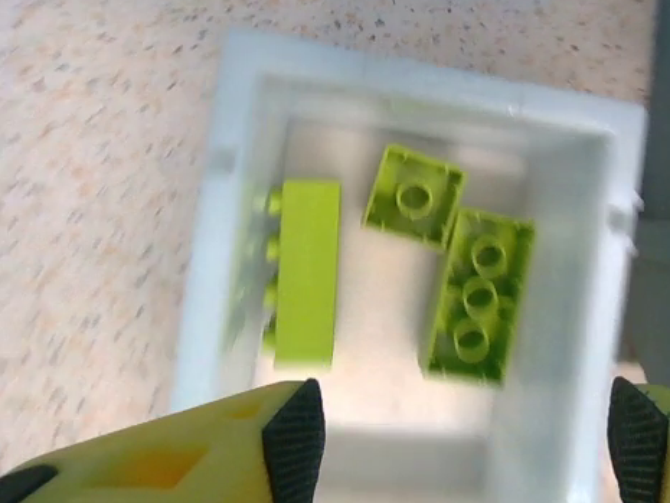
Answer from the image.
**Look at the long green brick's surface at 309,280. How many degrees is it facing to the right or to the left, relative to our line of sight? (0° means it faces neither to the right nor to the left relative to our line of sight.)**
4° to the left

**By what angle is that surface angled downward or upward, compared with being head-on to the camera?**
8° downward

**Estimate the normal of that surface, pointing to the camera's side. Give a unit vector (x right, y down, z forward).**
(-0.03, 0.09, -1.00)

